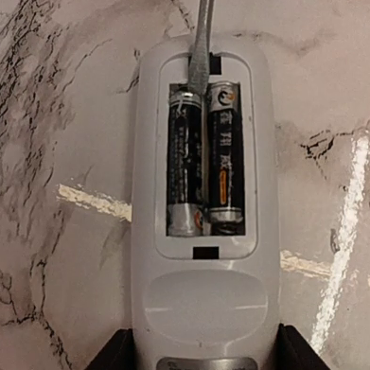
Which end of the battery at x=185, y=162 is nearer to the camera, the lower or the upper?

lower

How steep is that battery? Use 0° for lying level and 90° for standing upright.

1°

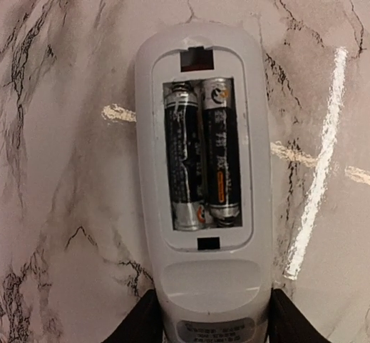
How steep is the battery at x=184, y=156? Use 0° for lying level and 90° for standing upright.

1°

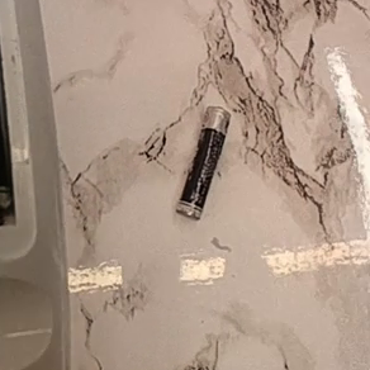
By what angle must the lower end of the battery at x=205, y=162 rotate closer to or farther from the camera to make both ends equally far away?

turn it farther from the camera by 11°

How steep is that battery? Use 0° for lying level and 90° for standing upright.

1°

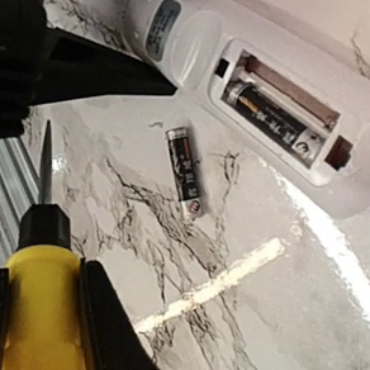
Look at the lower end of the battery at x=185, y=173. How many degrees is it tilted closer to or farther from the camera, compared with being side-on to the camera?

closer by 2°

